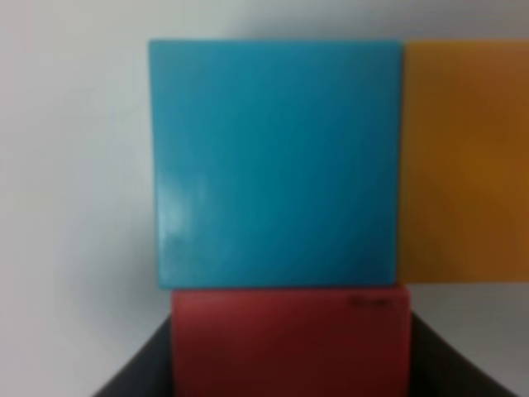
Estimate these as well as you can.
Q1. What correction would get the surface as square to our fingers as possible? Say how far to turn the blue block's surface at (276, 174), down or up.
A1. Turn it down by 12°.

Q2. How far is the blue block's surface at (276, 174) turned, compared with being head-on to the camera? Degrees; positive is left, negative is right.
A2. -4

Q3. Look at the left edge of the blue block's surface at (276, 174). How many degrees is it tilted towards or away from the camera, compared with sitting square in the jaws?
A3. Towards by 2°.

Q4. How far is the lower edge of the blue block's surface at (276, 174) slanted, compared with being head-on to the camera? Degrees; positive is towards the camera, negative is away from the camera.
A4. -8

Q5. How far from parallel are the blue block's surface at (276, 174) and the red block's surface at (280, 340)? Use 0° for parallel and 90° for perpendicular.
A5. 3°.

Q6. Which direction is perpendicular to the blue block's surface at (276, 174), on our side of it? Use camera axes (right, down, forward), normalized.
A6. x=0.05, y=0.18, z=-0.98

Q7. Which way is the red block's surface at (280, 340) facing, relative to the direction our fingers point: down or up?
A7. Up.

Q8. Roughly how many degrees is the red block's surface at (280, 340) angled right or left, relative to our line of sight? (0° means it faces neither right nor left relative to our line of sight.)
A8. Right by 2°.

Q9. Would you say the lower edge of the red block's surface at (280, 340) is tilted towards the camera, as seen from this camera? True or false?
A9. False.

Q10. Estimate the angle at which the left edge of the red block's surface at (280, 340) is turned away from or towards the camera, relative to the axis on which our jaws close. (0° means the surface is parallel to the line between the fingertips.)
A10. 0°.

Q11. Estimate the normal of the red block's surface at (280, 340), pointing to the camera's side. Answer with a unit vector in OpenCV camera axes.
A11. x=0.00, y=0.16, z=-0.99

